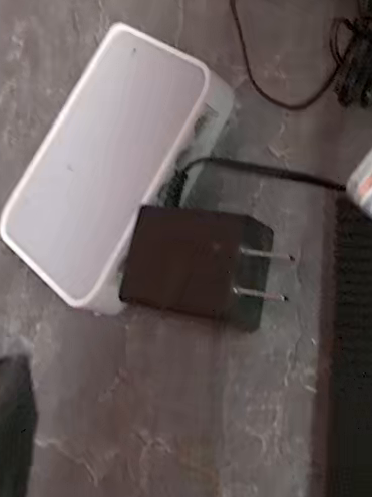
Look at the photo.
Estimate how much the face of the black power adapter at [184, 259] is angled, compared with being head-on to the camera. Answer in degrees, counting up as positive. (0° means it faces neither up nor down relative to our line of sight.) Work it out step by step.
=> Normal (right, down, forward): [-0.55, -0.22, -0.81]
Result: 15
